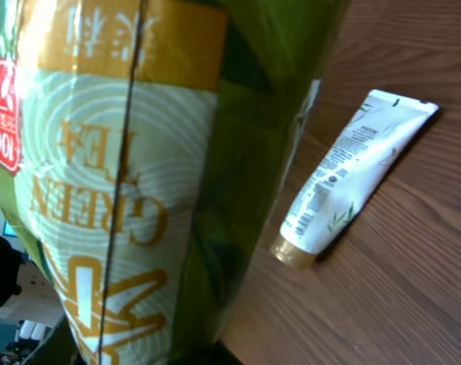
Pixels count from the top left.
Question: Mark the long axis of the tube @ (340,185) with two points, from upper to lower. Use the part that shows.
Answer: (404,93) and (285,263)

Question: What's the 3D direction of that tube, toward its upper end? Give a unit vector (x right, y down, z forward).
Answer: (0.49, -0.86, -0.15)

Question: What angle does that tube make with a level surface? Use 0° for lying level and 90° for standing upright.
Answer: 7 degrees

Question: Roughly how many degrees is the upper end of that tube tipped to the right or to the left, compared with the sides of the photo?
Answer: 35 degrees right

